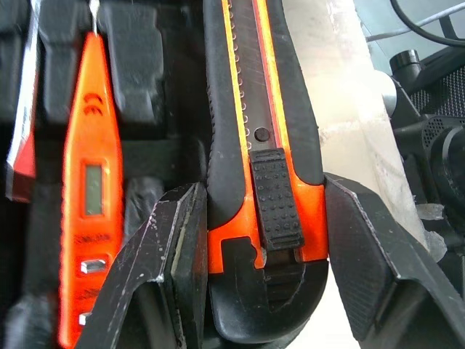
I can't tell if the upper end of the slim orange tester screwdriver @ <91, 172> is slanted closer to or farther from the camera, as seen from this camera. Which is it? Farther from the camera
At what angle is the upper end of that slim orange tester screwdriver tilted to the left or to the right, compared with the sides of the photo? To the right by 2 deg
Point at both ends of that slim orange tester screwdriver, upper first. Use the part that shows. <99, 2> and <85, 345>
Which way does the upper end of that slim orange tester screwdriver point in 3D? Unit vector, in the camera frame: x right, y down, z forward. [-0.11, -0.94, 0.31]
